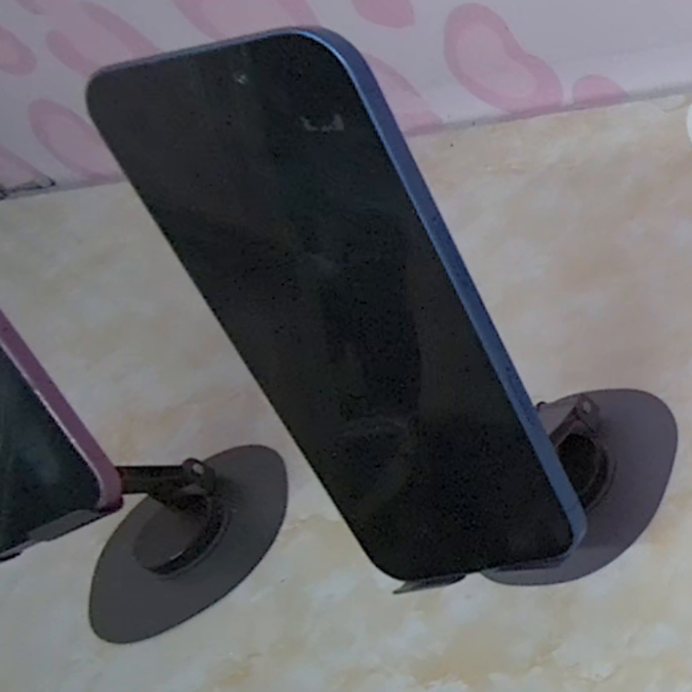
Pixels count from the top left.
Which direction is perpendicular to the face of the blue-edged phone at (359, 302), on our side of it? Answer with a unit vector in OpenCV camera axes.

x=-0.56, y=0.38, z=-0.74

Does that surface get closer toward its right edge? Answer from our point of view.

Yes

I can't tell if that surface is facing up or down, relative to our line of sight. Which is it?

Down

